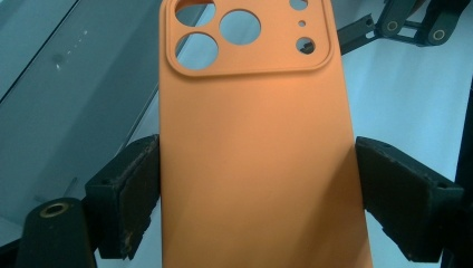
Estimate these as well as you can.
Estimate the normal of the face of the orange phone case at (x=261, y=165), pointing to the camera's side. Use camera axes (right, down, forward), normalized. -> (0.02, -0.15, -0.99)
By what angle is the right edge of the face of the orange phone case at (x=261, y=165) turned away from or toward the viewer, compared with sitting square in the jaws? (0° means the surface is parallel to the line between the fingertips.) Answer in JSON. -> {"direction": "away", "degrees": 1}
